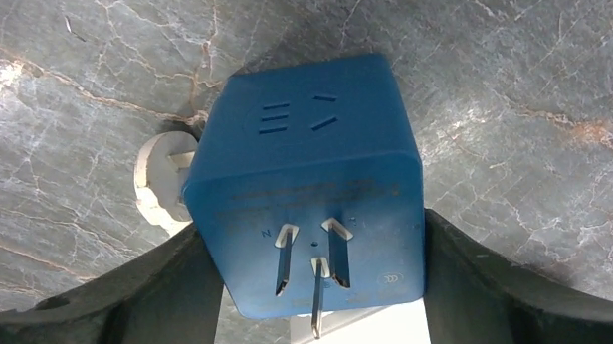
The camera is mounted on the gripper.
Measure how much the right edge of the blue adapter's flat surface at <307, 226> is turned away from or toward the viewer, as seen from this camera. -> 3 degrees toward
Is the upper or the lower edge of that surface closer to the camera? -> Upper
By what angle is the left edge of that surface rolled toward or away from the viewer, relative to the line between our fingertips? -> 1 degree away
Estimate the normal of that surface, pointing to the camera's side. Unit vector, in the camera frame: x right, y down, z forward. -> [-0.04, 0.60, -0.80]
